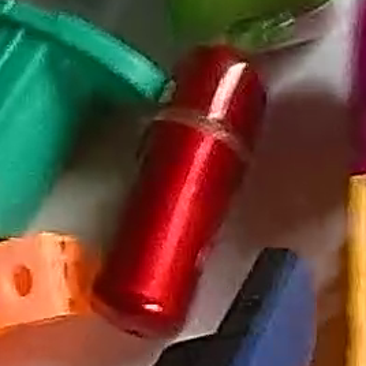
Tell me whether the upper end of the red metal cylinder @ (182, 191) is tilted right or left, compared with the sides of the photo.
Right

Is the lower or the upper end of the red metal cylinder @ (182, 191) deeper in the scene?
The upper end

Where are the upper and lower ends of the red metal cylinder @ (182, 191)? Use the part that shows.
(234, 50) and (135, 334)

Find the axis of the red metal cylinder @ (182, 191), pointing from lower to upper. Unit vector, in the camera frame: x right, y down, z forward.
(0.33, -0.88, 0.33)

